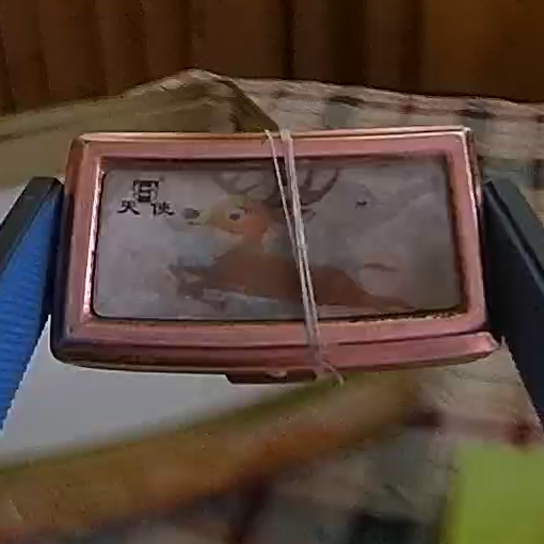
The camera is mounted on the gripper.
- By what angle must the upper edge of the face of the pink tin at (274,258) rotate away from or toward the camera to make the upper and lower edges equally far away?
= Turn it toward the camera by 18 deg
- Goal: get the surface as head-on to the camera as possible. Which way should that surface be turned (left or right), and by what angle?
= 0 deg
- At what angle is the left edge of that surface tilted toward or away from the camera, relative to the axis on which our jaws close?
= Away by 1 deg
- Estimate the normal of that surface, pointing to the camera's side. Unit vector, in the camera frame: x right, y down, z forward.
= [-0.01, -0.29, -0.96]
